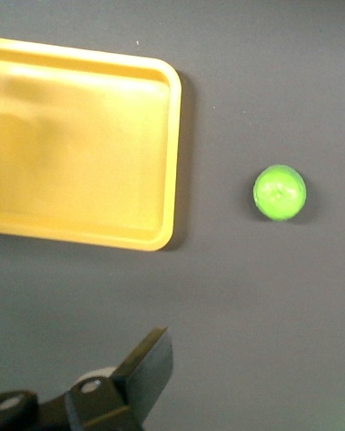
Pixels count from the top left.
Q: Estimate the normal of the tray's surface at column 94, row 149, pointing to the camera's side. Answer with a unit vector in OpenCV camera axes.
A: [-0.32, 0.19, -0.93]
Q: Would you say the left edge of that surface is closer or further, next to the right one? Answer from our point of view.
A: further
